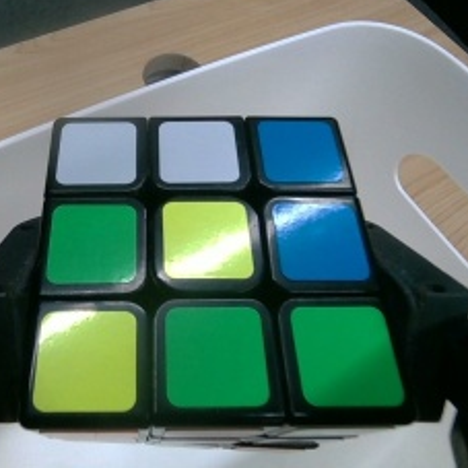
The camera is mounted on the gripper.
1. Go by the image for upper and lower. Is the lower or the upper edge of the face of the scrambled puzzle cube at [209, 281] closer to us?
The lower edge.
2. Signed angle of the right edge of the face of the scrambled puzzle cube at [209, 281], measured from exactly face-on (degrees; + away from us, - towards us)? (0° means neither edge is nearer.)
7
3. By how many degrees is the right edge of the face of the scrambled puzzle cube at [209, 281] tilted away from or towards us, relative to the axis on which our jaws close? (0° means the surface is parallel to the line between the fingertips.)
0°.
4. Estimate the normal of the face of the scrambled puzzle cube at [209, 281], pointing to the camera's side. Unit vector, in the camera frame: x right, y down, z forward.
[0.16, -0.48, -0.86]
